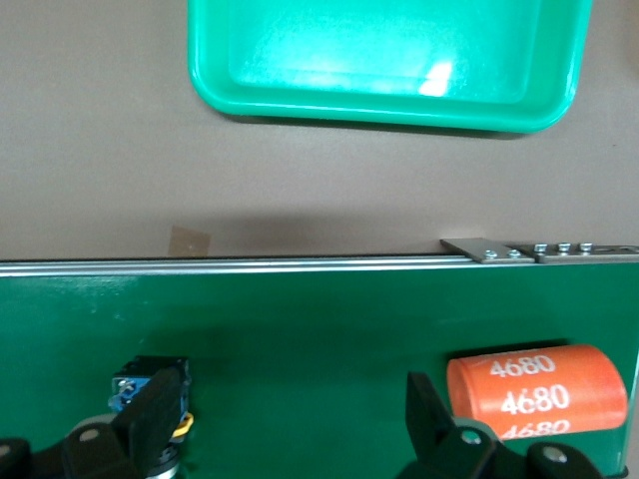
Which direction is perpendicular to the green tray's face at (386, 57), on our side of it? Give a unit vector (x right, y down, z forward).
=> x=0.02, y=0.17, z=-0.98
